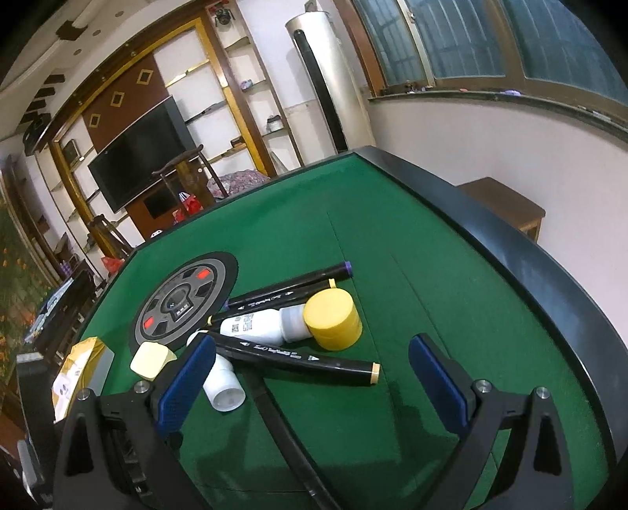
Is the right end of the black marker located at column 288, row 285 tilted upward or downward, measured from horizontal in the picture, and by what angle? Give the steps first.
Ends: right column 351, row 265; left column 226, row 304
Result: 17 degrees upward

